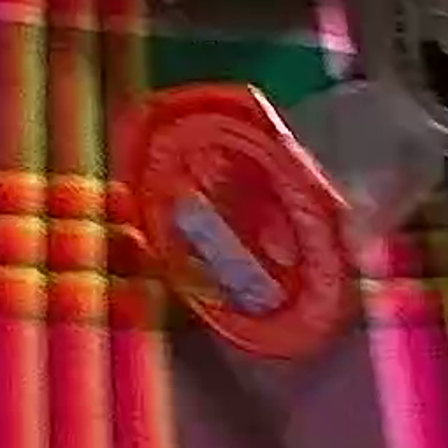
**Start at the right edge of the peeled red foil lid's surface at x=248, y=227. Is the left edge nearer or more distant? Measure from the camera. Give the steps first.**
Normal (right, down, forward): (-0.66, 0.39, -0.64)
Result: more distant

